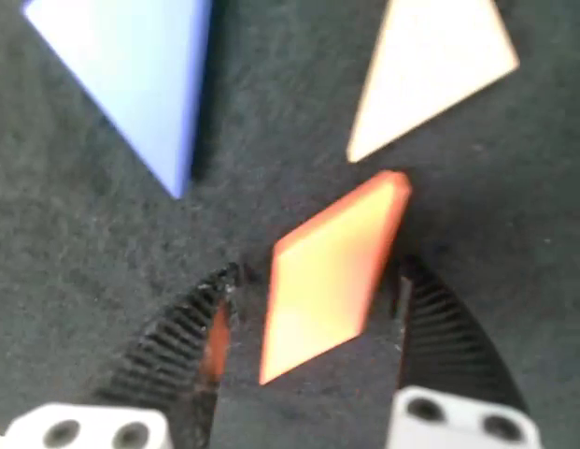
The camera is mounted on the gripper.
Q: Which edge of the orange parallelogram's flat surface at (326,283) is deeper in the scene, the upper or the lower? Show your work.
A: Normal (right, down, forward): (-0.08, 0.53, -0.84)
Result: Lower
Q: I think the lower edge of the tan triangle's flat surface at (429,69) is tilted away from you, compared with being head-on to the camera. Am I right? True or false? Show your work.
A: Normal (right, down, forward): (-0.09, 0.56, -0.83)
Result: True
